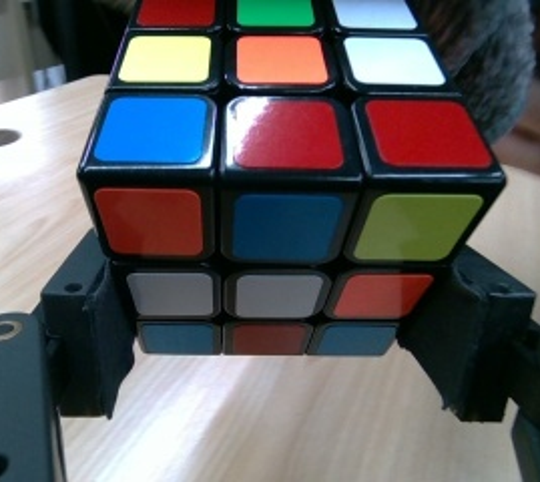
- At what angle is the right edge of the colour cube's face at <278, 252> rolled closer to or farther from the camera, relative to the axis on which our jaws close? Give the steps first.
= Normal (right, down, forward): x=0.05, y=0.76, z=-0.65
Line between the fingertips: x=0.99, y=0.01, z=0.12
Result: 1 degree closer
